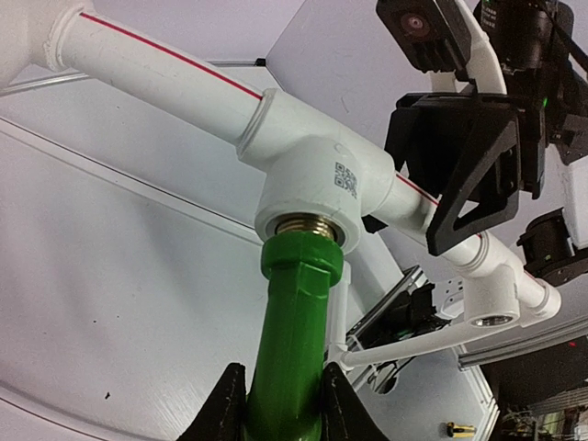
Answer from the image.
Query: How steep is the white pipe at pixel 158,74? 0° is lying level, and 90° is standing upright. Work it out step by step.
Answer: Ends: right 250,121; left 64,31
Axis, left to right (right, down, forward): (0.83, 0.40, 0.38)
Up: (0.51, -0.44, -0.74)
Result: 2°
